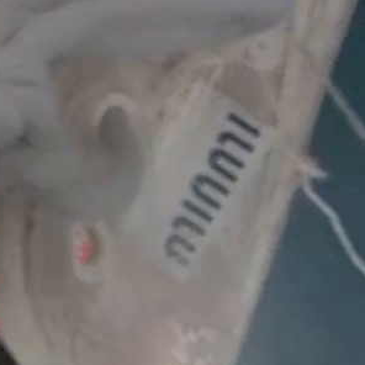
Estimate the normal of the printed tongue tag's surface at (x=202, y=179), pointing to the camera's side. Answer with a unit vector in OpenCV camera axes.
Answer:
x=0.57, y=0.26, z=-0.78
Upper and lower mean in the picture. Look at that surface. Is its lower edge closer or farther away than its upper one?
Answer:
farther away
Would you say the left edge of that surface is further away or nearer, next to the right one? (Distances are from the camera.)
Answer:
nearer
